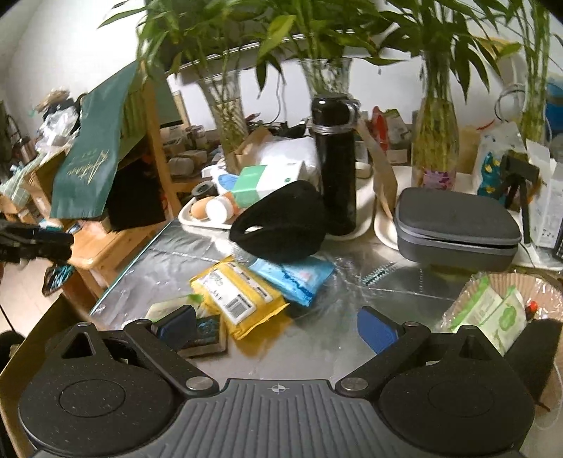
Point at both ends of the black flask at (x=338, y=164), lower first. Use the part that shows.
(x=341, y=235) and (x=331, y=93)
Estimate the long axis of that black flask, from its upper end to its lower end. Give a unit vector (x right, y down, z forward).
x=0.17, y=0.77, z=0.61
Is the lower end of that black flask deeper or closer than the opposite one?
deeper
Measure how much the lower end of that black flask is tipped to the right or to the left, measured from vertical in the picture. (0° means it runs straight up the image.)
4 degrees right
